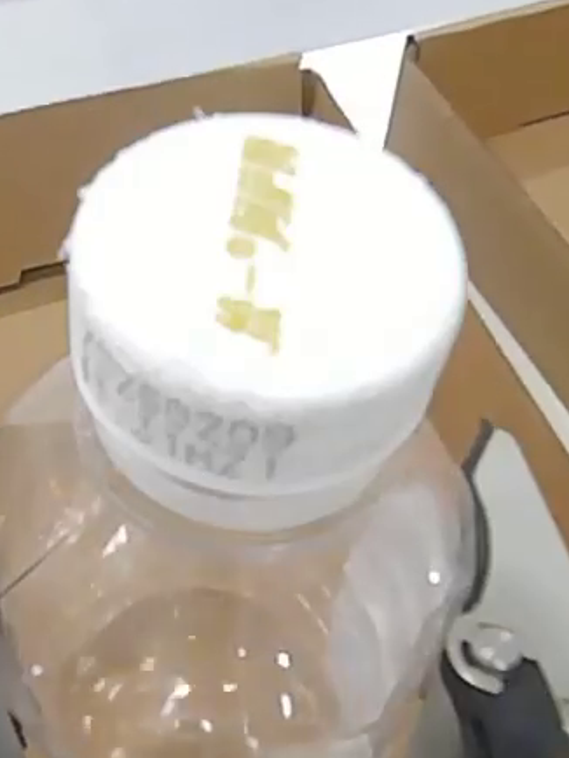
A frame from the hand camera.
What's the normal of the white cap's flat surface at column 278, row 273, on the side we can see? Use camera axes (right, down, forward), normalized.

x=0.12, y=-0.55, z=-0.82

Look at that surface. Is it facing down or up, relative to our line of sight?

up

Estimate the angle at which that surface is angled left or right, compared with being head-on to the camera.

8° right

